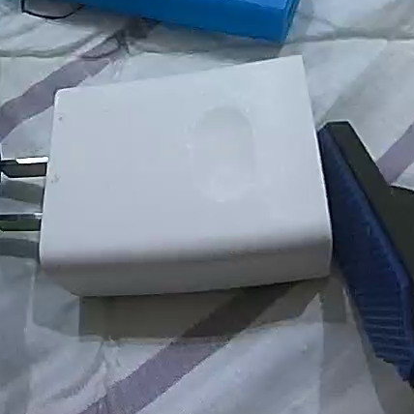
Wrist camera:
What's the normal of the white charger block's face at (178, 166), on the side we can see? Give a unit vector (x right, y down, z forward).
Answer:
[-0.10, -0.37, -0.92]
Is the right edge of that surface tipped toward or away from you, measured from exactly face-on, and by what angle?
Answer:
toward by 9 degrees
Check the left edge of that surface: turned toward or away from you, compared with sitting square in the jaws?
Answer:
away
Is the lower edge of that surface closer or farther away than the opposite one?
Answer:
closer
